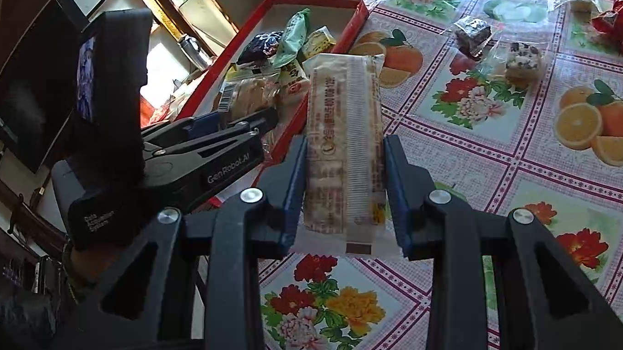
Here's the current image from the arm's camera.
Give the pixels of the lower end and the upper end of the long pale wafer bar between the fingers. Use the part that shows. column 343, row 255 and column 342, row 53
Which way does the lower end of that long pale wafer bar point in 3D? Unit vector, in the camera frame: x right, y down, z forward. [-0.04, 0.97, -0.23]
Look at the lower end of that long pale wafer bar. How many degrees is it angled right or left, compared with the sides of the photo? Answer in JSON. {"direction": "none", "degrees": 0}
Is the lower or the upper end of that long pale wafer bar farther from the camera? The upper end
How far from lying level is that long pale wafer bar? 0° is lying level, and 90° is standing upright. 13°
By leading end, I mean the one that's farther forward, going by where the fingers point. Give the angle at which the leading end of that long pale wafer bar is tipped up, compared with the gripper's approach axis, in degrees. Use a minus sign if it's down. 41
